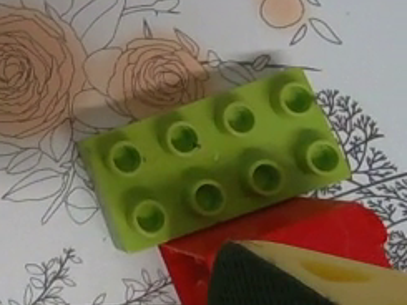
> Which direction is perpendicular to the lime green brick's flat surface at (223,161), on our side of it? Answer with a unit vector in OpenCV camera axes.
[0.39, -0.02, -0.92]
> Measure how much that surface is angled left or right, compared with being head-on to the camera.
24° right
